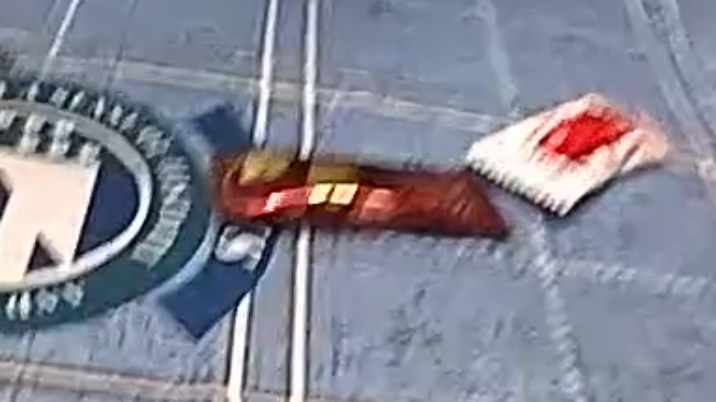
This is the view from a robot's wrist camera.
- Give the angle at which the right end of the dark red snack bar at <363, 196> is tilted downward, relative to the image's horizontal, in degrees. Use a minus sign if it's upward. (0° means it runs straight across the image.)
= 5
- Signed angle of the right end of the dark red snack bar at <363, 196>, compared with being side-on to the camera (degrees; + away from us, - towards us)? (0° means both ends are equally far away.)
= 17
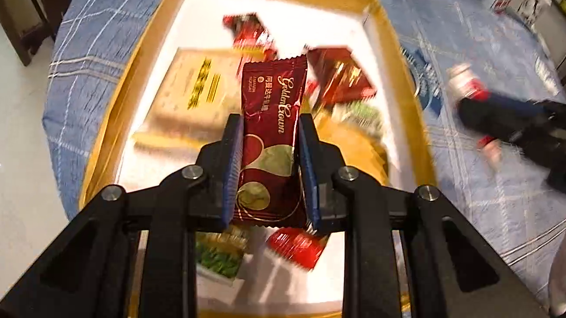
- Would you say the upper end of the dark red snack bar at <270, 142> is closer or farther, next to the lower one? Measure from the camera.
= Farther
